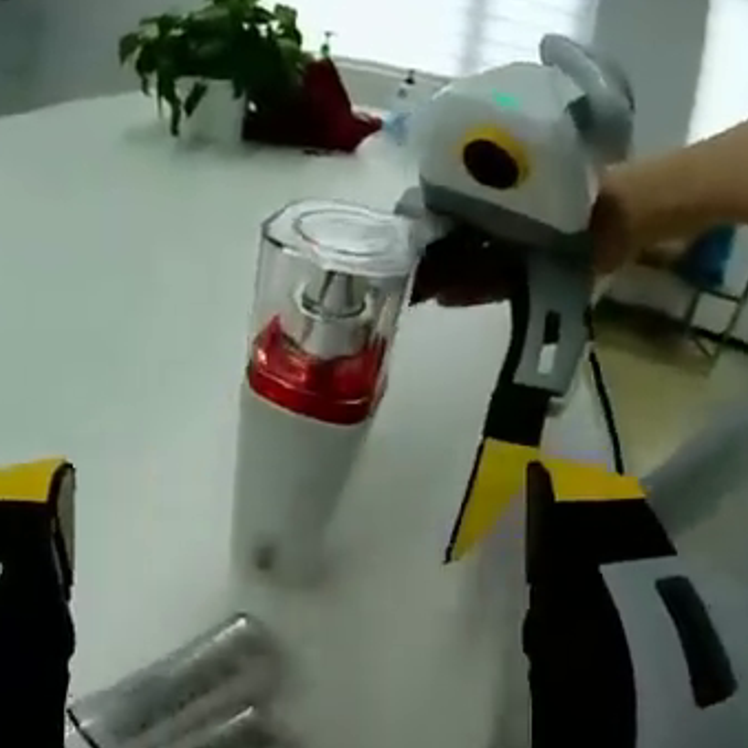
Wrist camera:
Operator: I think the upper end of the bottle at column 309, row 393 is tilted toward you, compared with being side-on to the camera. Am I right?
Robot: yes
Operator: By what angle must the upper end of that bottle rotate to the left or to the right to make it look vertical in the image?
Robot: turn it to the left by 13°
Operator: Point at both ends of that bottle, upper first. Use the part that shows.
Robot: column 348, row 203 and column 265, row 579
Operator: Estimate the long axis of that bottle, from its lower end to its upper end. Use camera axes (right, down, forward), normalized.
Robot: x=0.23, y=-0.79, z=-0.57
